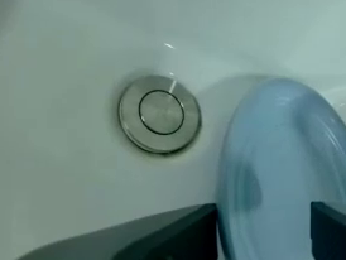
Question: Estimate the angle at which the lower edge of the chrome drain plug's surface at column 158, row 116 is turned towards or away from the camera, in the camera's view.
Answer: 17° towards

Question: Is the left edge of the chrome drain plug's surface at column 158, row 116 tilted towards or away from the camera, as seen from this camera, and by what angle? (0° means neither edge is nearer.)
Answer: 15° towards

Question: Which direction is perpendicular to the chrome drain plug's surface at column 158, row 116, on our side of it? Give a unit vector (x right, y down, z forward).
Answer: [0.30, -0.23, -0.93]

